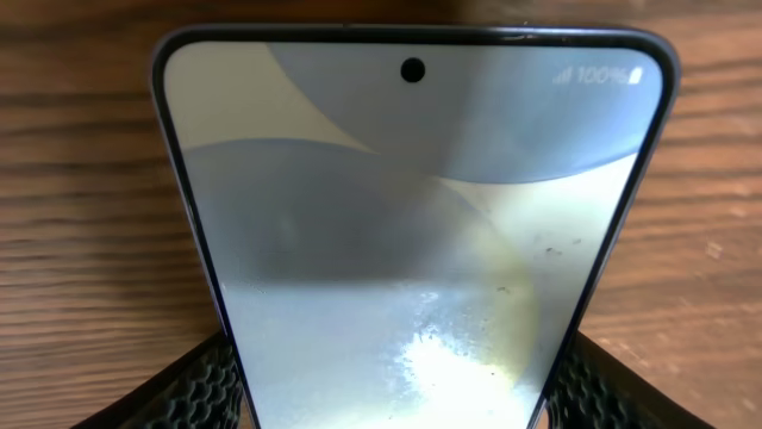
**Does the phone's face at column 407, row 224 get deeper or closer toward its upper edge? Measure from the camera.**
Closer.

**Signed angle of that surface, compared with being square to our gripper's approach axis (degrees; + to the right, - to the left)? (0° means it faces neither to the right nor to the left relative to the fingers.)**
1

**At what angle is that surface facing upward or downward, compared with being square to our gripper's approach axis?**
Down by 6°.

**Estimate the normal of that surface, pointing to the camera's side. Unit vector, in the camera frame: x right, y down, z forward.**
(0.01, 0.53, -0.85)

